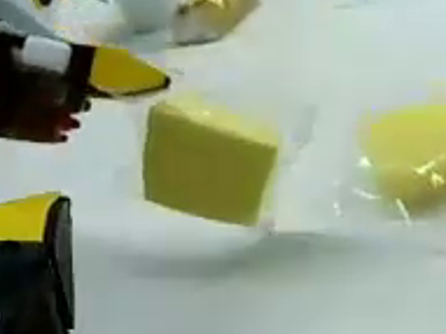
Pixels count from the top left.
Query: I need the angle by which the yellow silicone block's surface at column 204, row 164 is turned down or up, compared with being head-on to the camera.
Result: Down by 21°
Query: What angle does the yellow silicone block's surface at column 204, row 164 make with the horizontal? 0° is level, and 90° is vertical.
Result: 72°
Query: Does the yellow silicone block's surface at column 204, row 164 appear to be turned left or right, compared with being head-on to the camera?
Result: Left
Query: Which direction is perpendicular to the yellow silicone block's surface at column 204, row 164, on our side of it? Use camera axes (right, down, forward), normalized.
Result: [-0.21, 0.36, -0.91]
